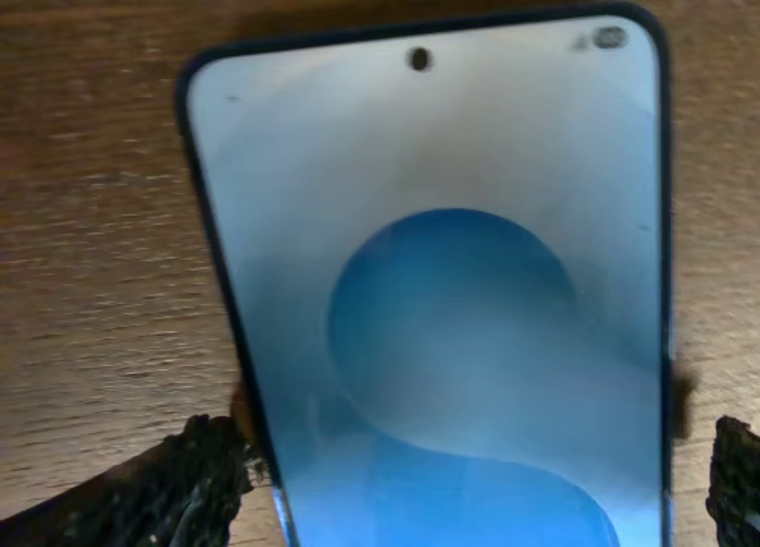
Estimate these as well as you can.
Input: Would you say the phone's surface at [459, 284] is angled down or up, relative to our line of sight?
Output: down
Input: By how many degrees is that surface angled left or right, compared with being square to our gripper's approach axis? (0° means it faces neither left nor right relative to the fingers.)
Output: 3 degrees right
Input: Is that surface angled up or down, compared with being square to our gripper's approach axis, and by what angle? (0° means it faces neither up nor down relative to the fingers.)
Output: 11 degrees up
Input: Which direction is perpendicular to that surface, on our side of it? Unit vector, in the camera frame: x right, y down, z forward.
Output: (-0.16, 0.26, -0.95)
